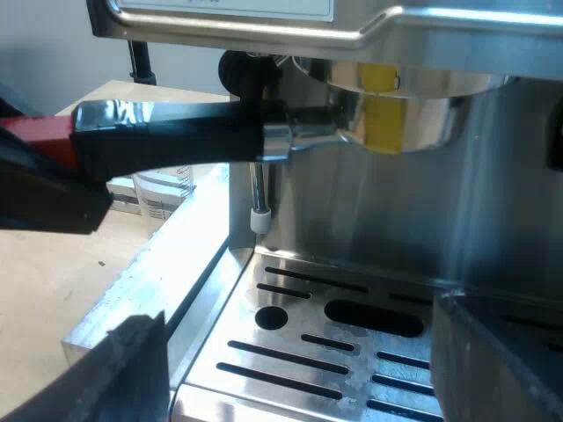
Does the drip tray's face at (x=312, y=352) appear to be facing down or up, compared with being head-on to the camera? Up.
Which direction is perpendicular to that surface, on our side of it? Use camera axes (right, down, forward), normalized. x=-0.01, y=-0.82, z=-0.57
